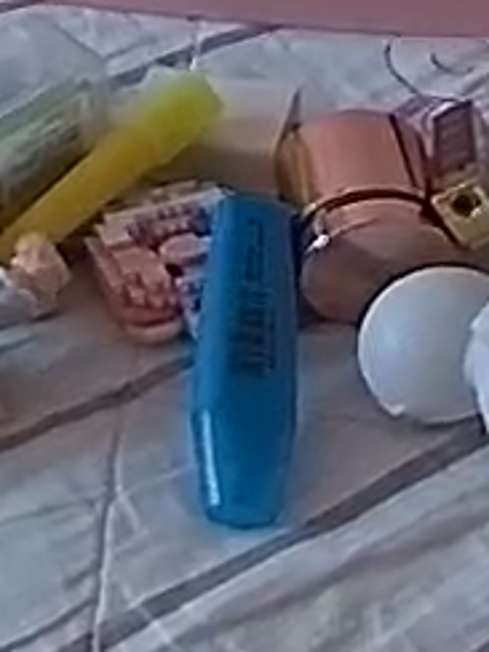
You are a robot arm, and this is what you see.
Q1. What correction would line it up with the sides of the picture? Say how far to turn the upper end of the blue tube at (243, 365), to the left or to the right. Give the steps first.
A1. Ends: upper (250, 195); lower (237, 533)
Result: Turn it left by 2°

